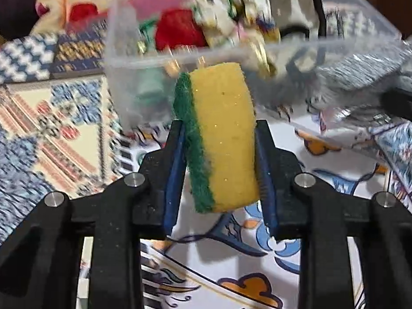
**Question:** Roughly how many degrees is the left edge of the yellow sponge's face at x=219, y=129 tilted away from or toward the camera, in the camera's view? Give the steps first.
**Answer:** Normal (right, down, forward): x=0.11, y=-0.07, z=-0.99
Result: 9 deg toward the camera

